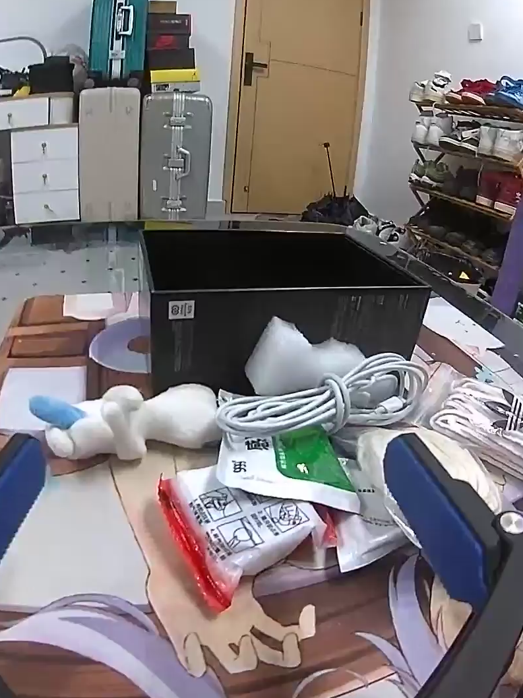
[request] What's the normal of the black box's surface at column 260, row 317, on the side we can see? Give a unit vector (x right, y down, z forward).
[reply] x=0.32, y=0.51, z=-0.80
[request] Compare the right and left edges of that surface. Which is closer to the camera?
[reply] the left edge
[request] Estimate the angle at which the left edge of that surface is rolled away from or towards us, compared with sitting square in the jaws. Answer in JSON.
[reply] {"direction": "towards", "degrees": 13}
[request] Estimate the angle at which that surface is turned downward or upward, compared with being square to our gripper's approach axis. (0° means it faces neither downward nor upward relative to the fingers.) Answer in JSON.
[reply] {"direction": "down", "degrees": 12}
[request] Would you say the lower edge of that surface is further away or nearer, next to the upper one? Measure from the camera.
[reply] further away
